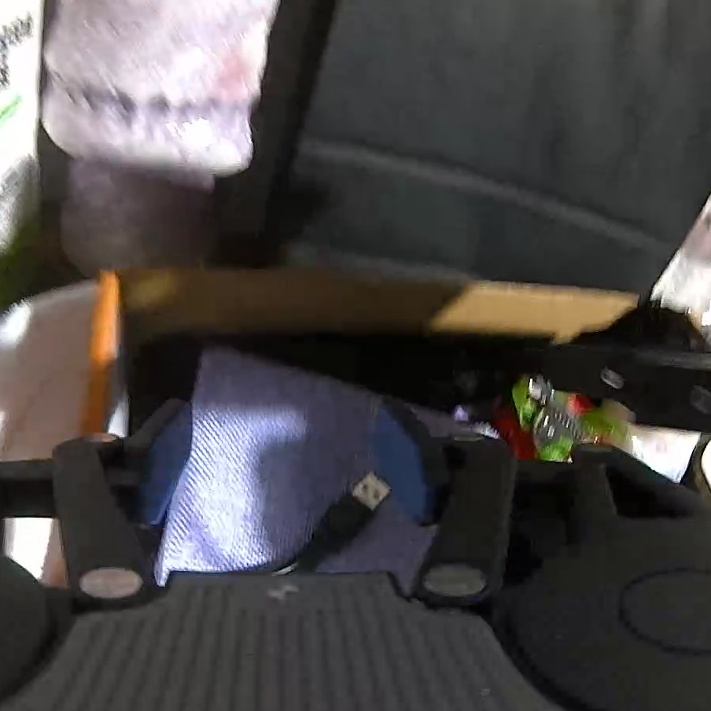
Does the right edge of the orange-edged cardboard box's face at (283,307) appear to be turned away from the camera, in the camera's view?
yes

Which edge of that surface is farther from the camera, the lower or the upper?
the lower edge

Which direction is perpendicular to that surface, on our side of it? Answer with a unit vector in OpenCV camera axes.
[0.28, 0.67, -0.69]

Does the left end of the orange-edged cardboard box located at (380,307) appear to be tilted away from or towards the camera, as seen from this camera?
towards the camera

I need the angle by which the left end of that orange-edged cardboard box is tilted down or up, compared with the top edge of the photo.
2° up

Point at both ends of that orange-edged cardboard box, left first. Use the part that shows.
(121,295) and (637,314)

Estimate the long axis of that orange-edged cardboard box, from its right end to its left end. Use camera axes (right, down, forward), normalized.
[-0.94, -0.01, -0.35]

